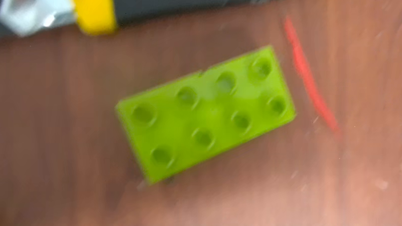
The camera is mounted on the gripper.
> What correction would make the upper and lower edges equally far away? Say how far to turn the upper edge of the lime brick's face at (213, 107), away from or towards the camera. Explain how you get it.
Normal (right, down, forward): (-0.02, 0.01, -1.00)
Result: 0 deg
